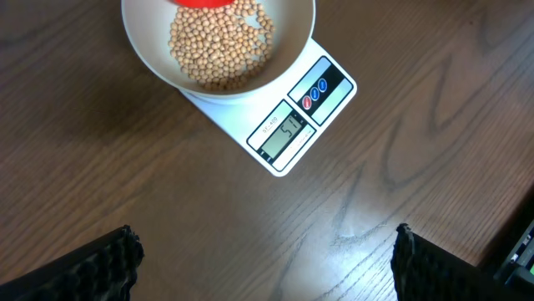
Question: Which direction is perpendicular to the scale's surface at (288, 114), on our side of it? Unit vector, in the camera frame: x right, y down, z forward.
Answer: (0.15, -0.01, -0.99)

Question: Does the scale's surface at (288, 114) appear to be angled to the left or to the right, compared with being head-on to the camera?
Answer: right

